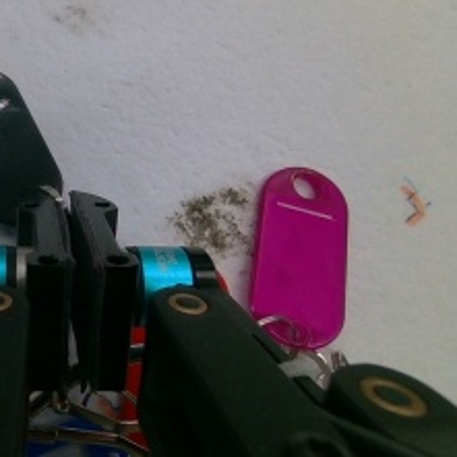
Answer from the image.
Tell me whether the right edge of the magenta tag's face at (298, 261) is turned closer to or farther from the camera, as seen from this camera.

Farther

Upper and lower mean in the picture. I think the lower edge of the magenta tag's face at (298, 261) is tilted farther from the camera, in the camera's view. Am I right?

Nope

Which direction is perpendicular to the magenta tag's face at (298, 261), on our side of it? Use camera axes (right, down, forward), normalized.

(0.39, -0.33, -0.86)

